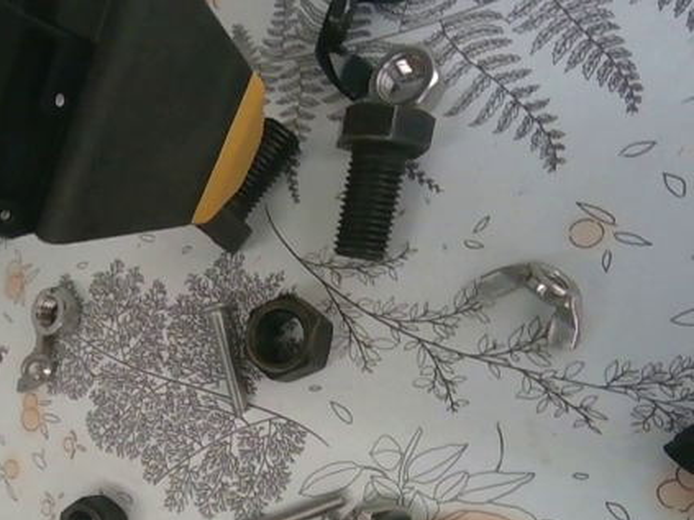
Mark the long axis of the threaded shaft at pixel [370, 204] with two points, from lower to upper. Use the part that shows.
[359, 259] and [382, 146]
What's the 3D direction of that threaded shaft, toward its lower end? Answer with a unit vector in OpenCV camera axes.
x=-0.17, y=0.98, z=-0.03
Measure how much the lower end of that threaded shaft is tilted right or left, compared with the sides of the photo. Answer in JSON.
{"direction": "left", "degrees": 11}
